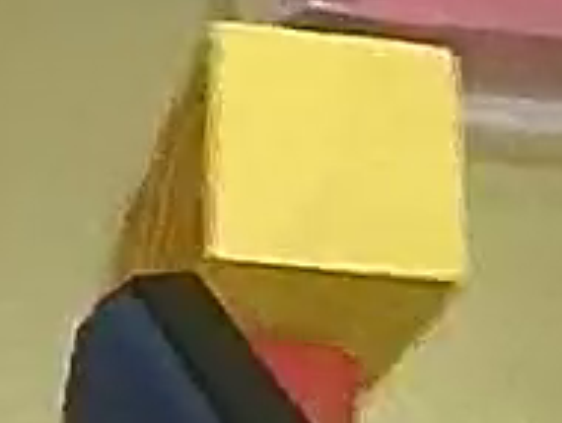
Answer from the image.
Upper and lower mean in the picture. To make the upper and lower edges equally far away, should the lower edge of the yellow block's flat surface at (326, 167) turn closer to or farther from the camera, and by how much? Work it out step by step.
Normal (right, down, forward): [0.26, -0.42, -0.87]
Result: turn it 28° farther from the camera
